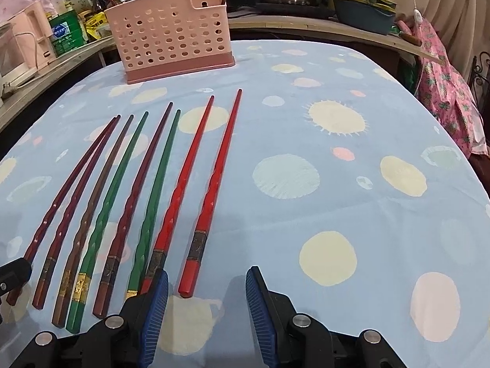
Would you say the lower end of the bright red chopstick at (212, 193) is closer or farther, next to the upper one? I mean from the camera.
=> closer
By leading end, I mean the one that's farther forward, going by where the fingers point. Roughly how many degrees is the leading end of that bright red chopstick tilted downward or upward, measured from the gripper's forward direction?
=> up by 40°
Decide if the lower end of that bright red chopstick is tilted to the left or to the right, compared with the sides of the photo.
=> left
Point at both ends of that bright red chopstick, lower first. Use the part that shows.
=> (184, 297) and (240, 89)
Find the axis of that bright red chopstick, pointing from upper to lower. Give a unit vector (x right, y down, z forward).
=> [-0.12, 0.72, -0.69]
